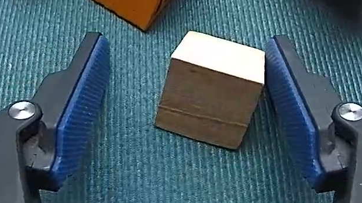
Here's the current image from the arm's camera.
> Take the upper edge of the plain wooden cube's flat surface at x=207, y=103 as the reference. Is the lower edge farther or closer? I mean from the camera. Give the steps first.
Normal (right, down, forward): (-0.27, 0.60, -0.75)
Result: Farther.
